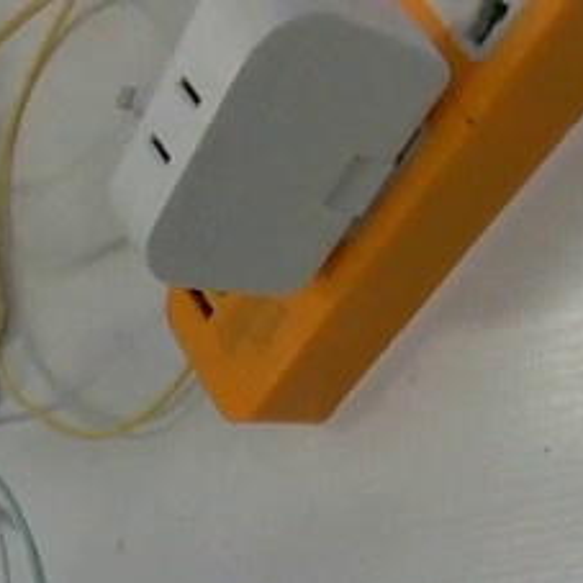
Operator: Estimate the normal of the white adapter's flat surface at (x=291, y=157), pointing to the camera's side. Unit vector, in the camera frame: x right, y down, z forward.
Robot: (0.43, 0.68, -0.60)
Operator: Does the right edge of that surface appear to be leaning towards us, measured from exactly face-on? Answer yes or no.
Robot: No
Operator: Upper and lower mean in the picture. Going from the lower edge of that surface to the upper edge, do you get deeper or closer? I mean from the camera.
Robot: Closer
